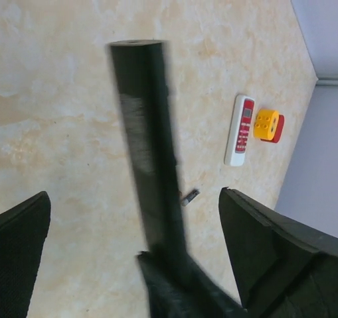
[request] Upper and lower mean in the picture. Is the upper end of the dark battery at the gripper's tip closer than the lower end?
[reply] Yes
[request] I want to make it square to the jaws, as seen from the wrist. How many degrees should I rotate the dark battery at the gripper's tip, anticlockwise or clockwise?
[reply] Turn it clockwise by 9 degrees
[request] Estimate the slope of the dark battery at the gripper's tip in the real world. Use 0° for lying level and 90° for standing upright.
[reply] 3 degrees
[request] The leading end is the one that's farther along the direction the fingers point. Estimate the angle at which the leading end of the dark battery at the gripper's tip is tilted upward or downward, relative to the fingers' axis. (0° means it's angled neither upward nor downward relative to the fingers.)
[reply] Upward by 70 degrees
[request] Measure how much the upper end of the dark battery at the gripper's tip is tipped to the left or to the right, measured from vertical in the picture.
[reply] To the left by 8 degrees
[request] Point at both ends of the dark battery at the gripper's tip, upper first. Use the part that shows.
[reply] 136,38 and 170,287
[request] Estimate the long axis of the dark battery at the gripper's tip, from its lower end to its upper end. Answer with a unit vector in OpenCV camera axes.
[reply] [-0.09, -0.86, -0.50]
